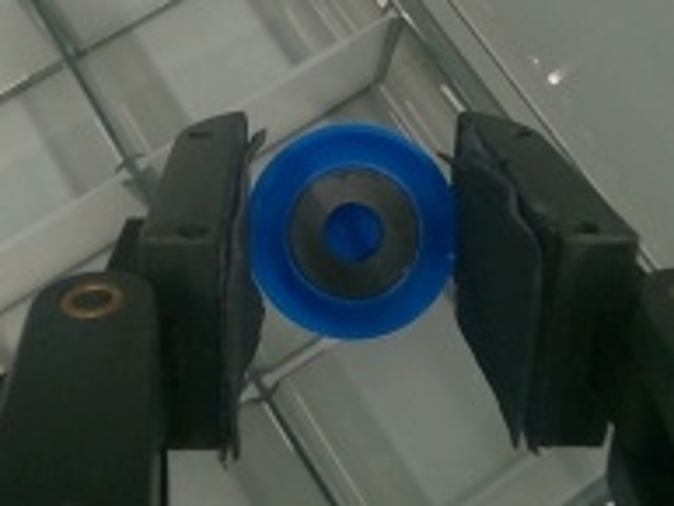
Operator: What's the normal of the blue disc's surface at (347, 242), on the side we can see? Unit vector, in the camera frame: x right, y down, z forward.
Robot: x=0.21, y=-0.06, z=-0.97
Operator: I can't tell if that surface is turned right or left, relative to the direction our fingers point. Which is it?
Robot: Right.
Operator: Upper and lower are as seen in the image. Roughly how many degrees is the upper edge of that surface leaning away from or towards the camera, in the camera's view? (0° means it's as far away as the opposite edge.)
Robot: 5 degrees away.
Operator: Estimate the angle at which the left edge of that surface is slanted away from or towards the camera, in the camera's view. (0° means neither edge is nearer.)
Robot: 13 degrees towards.
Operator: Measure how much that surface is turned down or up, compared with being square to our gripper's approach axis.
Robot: 31 degrees up.
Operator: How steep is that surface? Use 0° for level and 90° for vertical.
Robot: 10 degrees.
